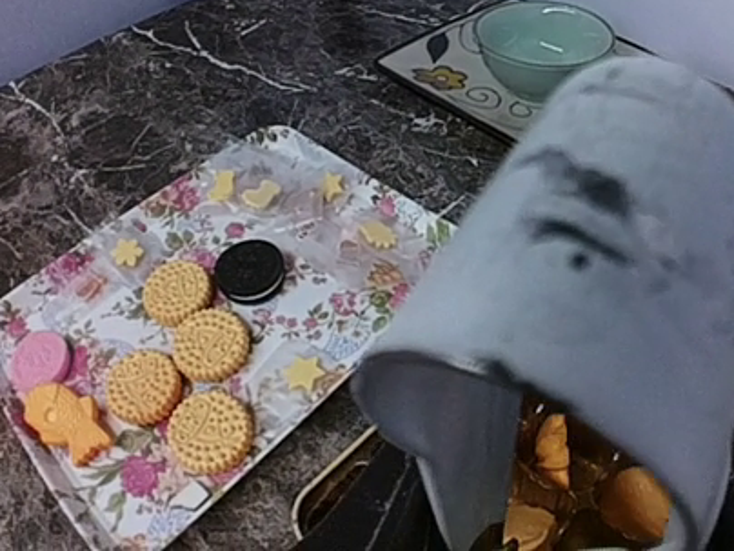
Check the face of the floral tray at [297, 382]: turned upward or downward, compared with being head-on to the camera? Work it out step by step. Normal (right, down, forward): [-0.11, -0.63, -0.77]
Result: Up.
